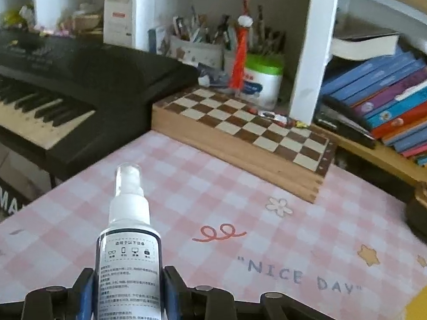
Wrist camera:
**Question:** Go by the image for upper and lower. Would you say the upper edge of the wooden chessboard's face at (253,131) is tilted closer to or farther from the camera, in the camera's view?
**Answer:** farther

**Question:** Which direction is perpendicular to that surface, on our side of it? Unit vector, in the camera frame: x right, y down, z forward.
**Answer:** [0.16, -0.82, -0.55]

